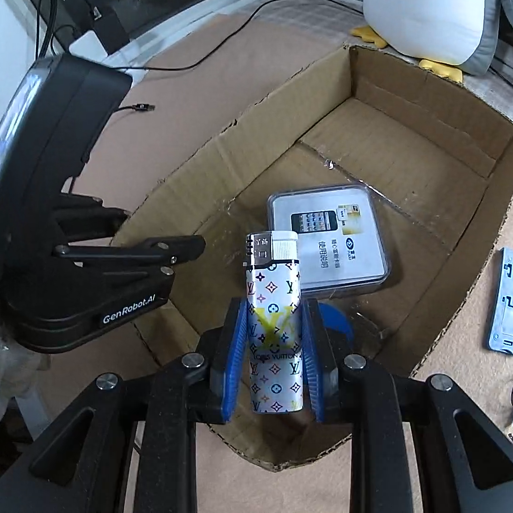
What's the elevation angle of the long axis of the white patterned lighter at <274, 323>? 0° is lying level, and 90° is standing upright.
13°
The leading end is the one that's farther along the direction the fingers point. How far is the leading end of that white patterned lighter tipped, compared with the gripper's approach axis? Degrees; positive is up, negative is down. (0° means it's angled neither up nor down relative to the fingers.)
64
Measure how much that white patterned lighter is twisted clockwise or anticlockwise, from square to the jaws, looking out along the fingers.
0°
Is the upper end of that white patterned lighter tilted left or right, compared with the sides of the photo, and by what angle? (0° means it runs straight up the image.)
0°
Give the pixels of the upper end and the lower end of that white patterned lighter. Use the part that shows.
<273, 231> and <274, 414>
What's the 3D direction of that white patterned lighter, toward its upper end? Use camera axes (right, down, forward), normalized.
(0.01, -0.99, 0.11)
